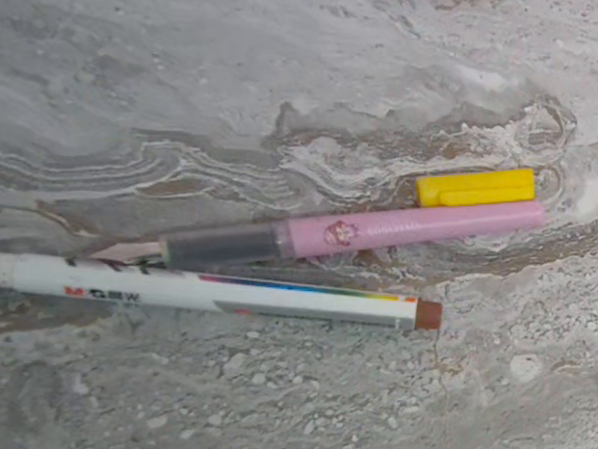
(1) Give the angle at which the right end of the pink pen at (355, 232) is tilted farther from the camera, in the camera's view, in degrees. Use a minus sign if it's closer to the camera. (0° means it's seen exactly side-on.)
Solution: 4
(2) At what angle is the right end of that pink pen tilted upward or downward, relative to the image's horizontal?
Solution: Up by 6 degrees.
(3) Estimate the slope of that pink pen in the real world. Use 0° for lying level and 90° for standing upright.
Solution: 0 degrees.
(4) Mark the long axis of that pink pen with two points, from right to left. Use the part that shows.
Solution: (545, 212) and (96, 259)
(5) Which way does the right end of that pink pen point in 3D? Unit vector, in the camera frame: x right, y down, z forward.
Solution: [0.99, -0.15, 0.01]
